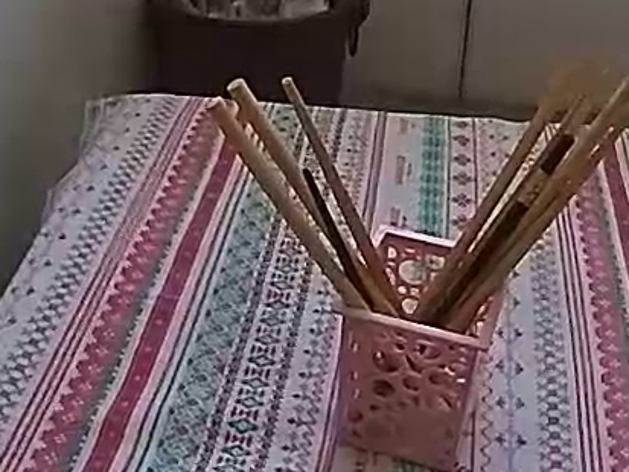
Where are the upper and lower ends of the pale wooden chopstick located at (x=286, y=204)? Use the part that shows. (x=213, y=100) and (x=361, y=308)
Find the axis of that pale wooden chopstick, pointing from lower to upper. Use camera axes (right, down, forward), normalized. (-0.50, -0.71, -0.49)
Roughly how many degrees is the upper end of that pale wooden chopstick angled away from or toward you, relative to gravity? 1° away
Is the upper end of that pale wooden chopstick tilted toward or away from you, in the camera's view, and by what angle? 28° toward
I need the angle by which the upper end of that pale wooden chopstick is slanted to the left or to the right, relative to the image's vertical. 35° left
